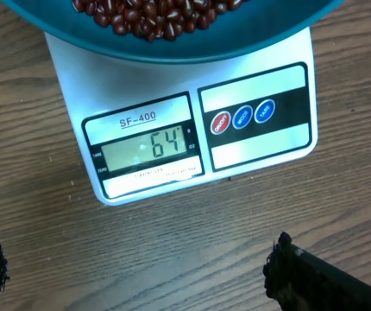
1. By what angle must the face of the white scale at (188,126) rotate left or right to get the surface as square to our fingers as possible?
turn it left by 3 degrees
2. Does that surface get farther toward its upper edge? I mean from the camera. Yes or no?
no
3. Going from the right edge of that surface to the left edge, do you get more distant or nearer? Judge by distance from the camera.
nearer
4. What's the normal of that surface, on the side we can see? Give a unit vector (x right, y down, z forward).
x=0.20, y=0.28, z=-0.94
